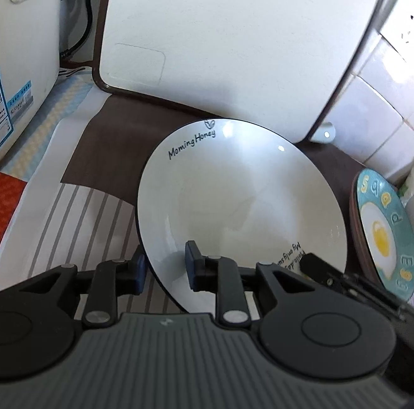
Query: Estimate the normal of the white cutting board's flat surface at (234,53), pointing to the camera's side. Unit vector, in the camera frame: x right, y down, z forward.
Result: [-0.01, 0.75, -0.66]
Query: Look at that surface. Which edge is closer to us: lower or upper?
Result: The upper edge.
